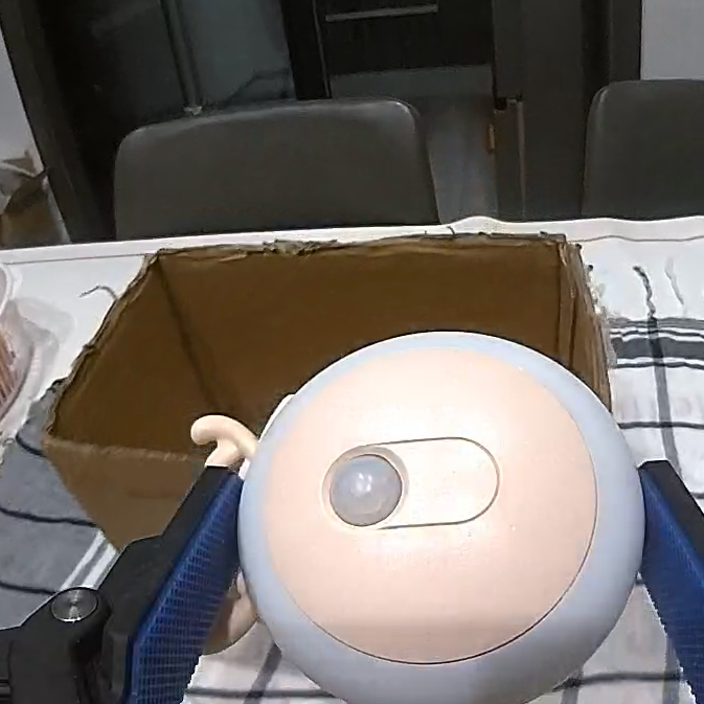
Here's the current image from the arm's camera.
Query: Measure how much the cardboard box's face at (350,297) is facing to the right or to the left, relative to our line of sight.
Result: 13° left
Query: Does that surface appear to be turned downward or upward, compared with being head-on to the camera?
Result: down
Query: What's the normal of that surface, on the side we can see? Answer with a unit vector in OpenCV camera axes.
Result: x=-0.17, y=0.67, z=-0.73
